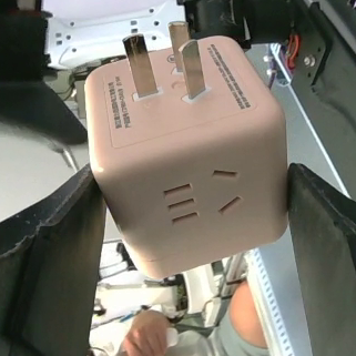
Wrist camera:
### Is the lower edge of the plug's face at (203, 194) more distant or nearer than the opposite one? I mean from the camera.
more distant

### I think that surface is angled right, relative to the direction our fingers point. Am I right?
yes

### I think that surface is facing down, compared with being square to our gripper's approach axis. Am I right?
no

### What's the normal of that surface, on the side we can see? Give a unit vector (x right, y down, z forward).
x=0.17, y=0.70, z=-0.70

